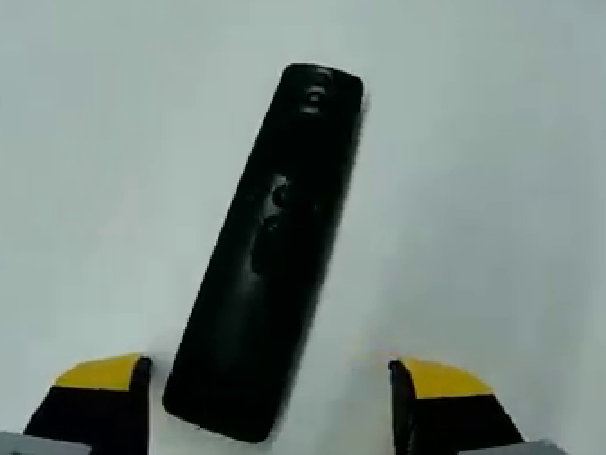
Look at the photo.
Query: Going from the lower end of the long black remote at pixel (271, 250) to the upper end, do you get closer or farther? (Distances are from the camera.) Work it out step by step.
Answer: Ends: upper (327, 67); lower (211, 431)
Axis, lower to upper (right, down, forward): x=0.26, y=-0.91, z=0.31
Result: Farther.
